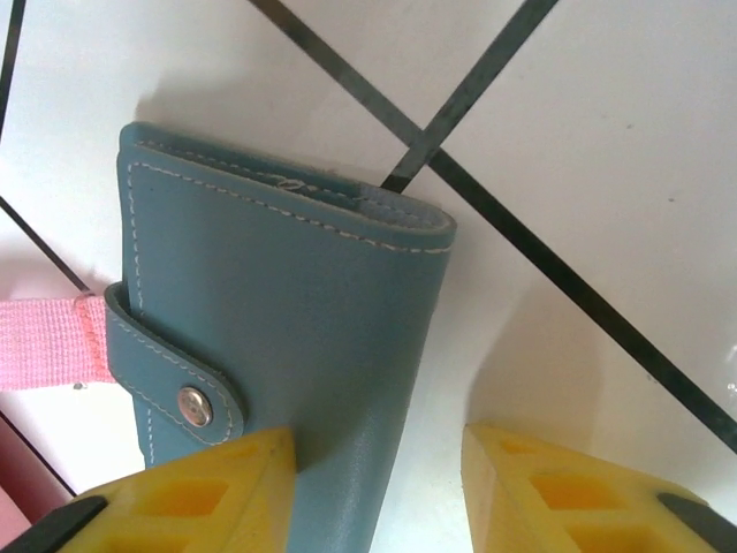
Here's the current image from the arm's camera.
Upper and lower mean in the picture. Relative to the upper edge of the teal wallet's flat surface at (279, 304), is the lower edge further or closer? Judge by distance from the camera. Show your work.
Normal (right, down, forward): [-0.48, 0.28, -0.83]
Result: further
